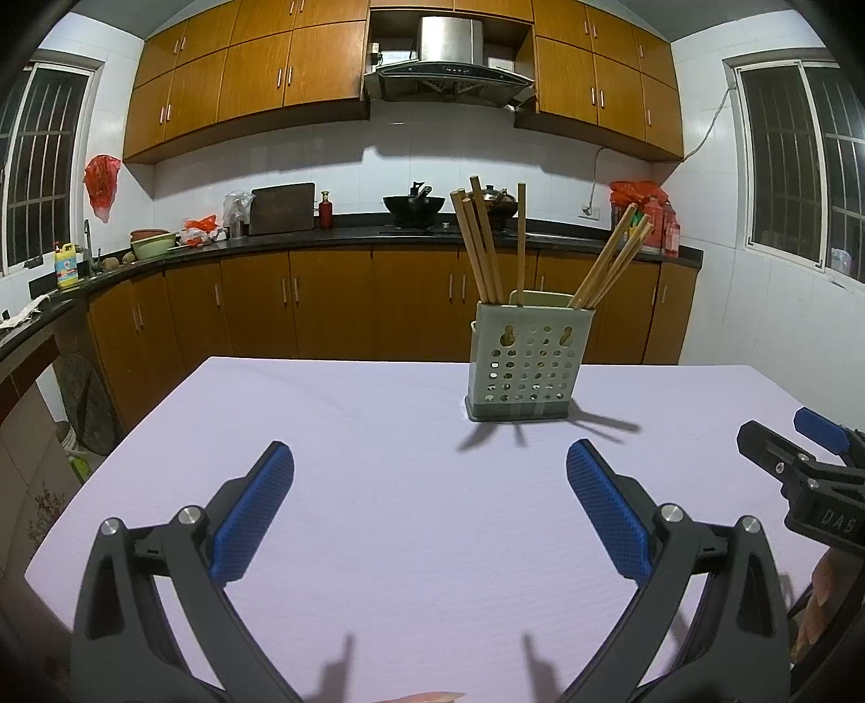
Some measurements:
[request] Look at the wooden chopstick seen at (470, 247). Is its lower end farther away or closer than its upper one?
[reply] farther away
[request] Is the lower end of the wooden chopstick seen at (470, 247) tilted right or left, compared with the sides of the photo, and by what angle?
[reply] right by 16°
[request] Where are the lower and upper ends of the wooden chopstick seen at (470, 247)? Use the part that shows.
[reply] (485, 303) and (453, 191)
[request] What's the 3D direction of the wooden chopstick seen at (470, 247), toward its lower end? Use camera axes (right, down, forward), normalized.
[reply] [0.30, 0.66, 0.69]
